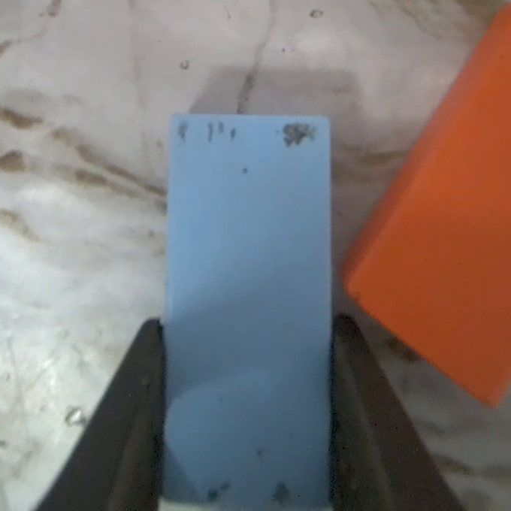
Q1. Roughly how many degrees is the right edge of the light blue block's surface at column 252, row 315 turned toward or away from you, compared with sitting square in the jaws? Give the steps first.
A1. Normal (right, down, forward): x=-0.01, y=0.23, z=-0.97
Line between the fingertips: x=1.00, y=-0.01, z=0.02
Result: 2° toward me

